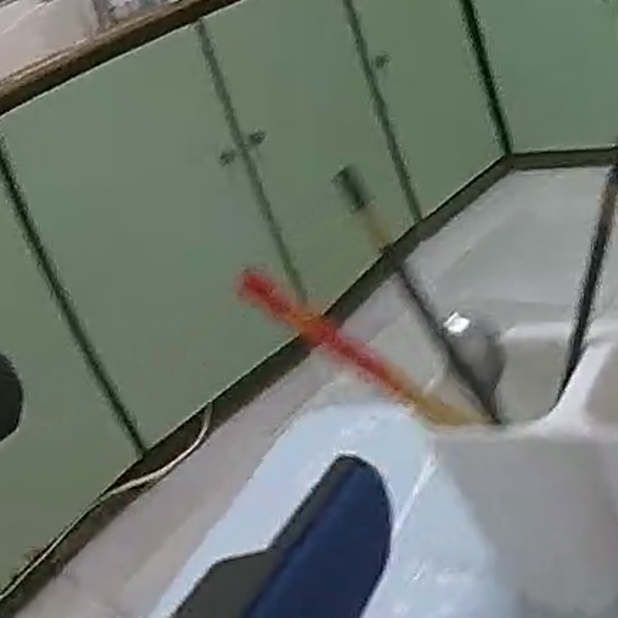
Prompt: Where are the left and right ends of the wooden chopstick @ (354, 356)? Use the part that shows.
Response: (242, 275) and (470, 432)

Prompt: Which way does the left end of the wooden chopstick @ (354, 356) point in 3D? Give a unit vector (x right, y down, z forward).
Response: x=-0.80, y=-0.55, z=-0.23

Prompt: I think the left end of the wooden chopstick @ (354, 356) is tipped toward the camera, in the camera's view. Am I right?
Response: yes

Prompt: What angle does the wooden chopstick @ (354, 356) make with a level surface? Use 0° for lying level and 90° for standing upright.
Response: 59°

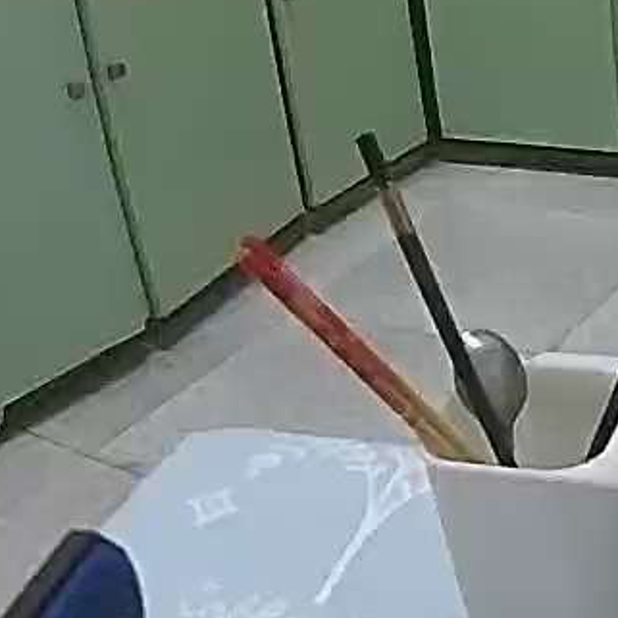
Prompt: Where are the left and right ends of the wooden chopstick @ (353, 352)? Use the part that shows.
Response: (239, 240) and (470, 463)

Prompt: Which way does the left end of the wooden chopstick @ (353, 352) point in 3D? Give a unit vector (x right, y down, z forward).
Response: x=-0.67, y=-0.65, z=-0.35

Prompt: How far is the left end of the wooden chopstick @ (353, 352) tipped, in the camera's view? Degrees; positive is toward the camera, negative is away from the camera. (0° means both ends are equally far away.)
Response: 24

